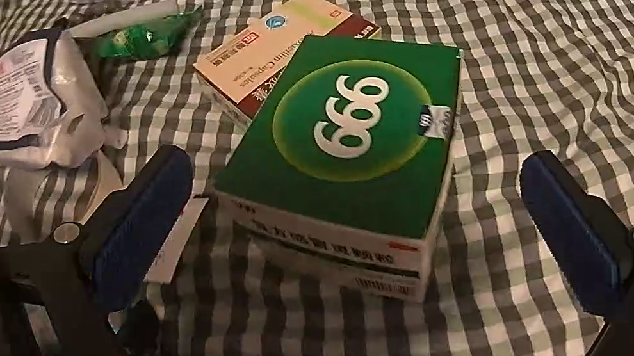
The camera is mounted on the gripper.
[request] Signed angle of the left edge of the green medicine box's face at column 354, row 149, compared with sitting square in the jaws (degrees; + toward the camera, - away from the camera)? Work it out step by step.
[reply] Normal (right, down, forward): x=-0.16, y=-0.51, z=-0.85
Line between the fingertips: x=0.99, y=0.02, z=-0.10
Result: -5
